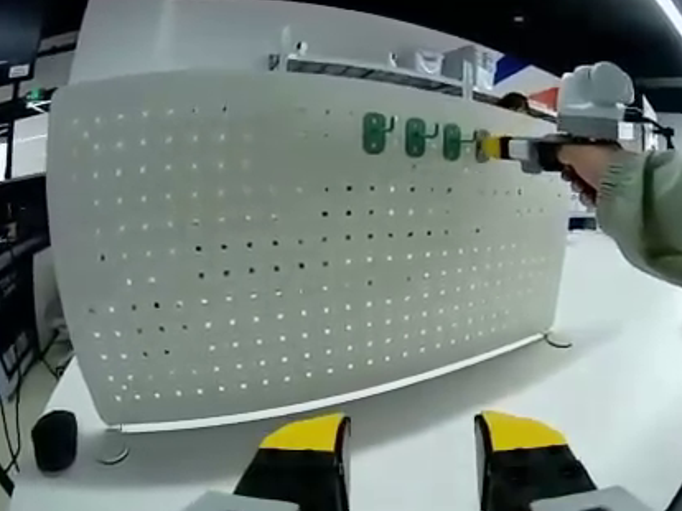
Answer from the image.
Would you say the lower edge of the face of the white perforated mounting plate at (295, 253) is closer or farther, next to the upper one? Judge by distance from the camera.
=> farther
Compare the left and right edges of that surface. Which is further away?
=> the right edge
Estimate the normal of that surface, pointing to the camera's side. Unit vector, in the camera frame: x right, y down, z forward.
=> [0.34, 0.22, -0.91]
